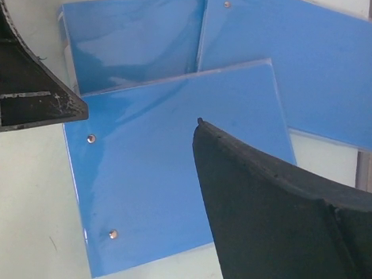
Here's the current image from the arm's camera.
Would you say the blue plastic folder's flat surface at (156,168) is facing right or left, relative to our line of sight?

Right

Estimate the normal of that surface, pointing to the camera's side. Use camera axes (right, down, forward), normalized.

[0.41, -0.02, -0.91]

